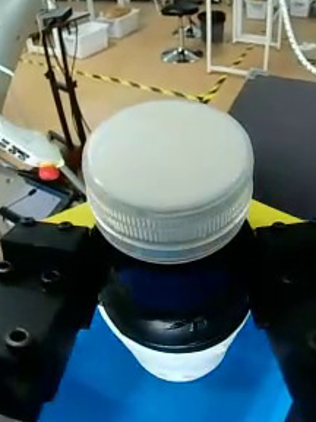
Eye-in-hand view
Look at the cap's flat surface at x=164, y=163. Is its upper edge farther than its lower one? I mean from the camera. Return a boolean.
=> true
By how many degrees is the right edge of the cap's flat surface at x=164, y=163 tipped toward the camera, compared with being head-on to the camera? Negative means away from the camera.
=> 5
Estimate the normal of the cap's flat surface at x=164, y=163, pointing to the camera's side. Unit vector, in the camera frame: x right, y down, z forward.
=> (-0.08, -0.48, -0.87)
